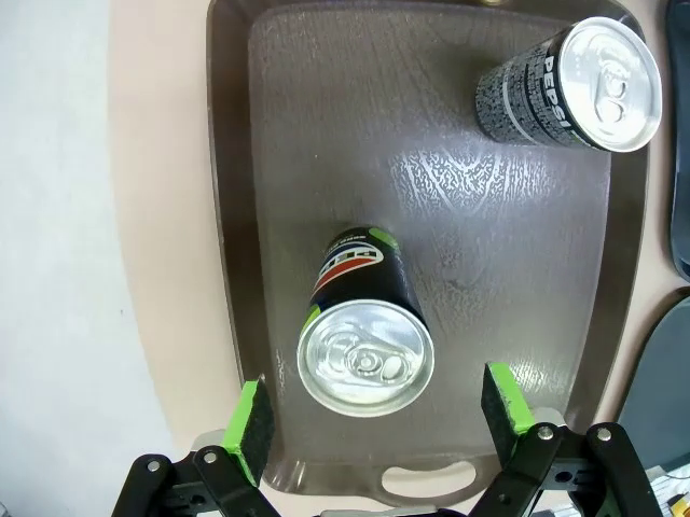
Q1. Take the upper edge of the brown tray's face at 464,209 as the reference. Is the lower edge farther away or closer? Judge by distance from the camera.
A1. farther away

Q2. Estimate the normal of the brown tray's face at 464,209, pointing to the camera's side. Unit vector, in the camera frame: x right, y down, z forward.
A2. [-0.02, 0.30, -0.95]

